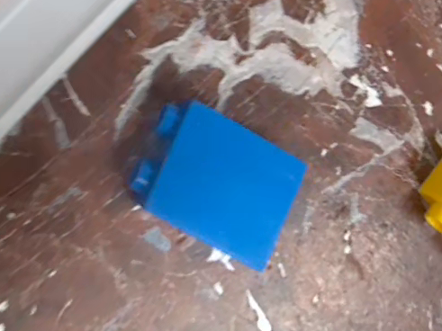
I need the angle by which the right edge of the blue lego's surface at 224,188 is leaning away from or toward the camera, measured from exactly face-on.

away from the camera by 18 degrees

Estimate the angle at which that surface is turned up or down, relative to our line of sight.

down by 6 degrees

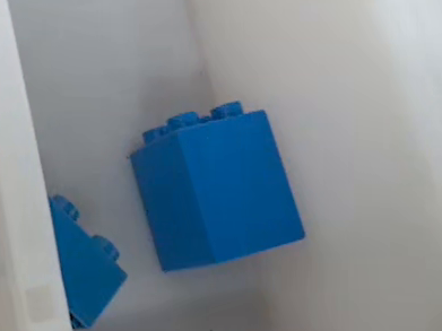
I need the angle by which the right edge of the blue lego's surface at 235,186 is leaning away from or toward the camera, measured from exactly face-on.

away from the camera by 31 degrees

